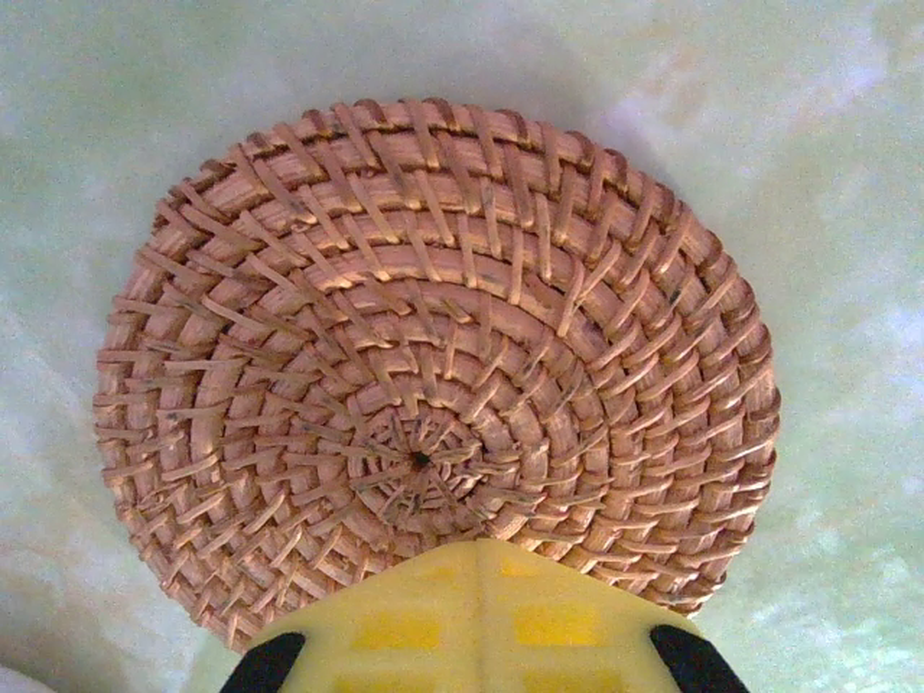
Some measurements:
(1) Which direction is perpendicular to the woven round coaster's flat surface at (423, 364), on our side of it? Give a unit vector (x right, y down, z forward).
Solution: (-0.04, 0.30, -0.95)
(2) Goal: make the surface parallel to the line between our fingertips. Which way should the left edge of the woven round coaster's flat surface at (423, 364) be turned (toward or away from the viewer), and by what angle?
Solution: turn it 1° toward the viewer
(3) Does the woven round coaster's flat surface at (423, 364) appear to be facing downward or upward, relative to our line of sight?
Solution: down
